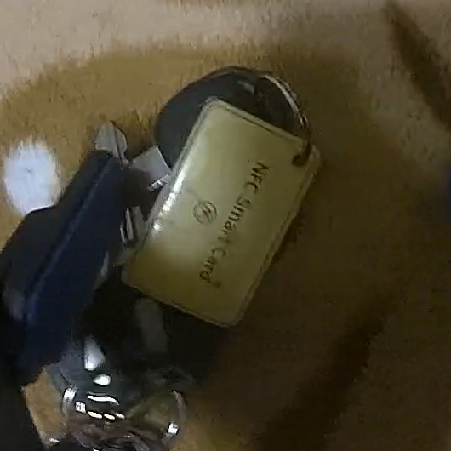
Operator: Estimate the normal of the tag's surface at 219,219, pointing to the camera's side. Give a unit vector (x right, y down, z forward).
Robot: (0.06, 0.23, -0.97)
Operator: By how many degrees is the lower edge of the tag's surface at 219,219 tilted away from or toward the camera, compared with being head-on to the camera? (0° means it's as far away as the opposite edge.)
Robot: 13° away
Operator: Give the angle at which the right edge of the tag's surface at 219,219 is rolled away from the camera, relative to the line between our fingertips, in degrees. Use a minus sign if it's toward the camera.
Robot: 10
